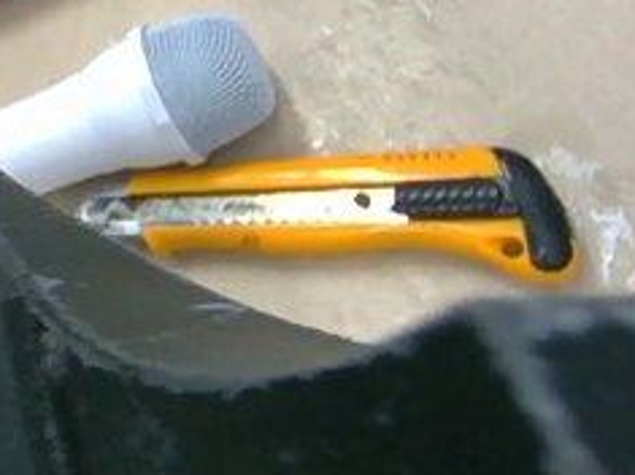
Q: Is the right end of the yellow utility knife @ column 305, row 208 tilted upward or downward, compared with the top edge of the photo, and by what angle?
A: up by 2 degrees
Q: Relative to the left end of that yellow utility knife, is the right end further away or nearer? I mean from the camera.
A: nearer
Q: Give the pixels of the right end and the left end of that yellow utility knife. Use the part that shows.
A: column 567, row 200 and column 79, row 214
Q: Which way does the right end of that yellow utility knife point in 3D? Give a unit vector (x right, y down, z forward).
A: x=0.97, y=-0.07, z=-0.23
